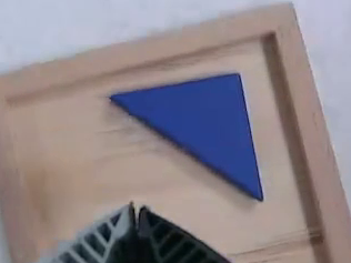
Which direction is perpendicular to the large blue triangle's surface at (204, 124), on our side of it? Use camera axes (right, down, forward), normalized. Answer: x=-0.05, y=-0.09, z=-0.99
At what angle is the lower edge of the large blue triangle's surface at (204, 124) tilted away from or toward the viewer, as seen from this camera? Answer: toward the viewer by 6 deg
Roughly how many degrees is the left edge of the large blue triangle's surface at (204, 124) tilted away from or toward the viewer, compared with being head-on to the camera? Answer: 0 deg
